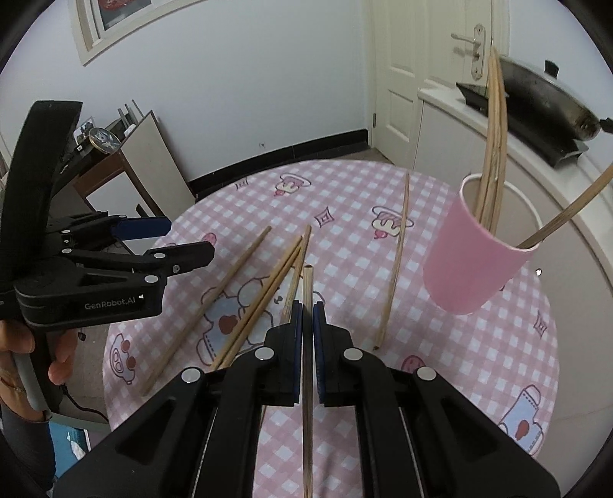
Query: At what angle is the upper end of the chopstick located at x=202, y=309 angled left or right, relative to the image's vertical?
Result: 38° right
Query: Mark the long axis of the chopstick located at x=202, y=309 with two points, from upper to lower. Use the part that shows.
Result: x=271, y=226 and x=140, y=394
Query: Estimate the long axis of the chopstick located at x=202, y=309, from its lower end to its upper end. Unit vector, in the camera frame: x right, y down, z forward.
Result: (0.53, -0.72, 0.44)
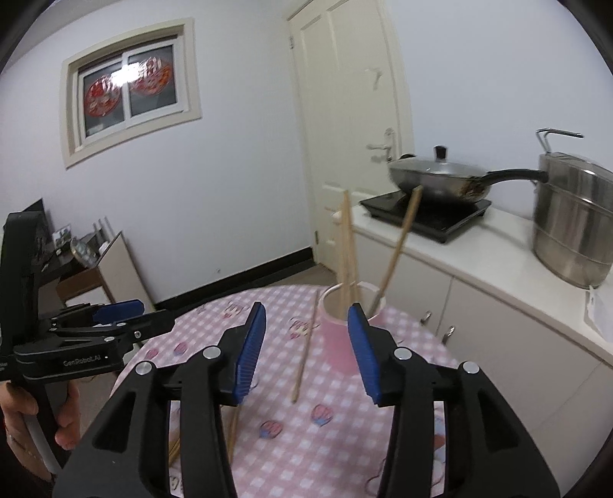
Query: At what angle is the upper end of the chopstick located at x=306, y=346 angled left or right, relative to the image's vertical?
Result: 13° right
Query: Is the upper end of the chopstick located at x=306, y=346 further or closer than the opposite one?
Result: Further
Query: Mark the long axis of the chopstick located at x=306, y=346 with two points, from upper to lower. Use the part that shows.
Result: x=319, y=289 and x=293, y=403
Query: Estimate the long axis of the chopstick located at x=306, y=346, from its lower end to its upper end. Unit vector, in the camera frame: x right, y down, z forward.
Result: (0.17, -0.46, 0.87)
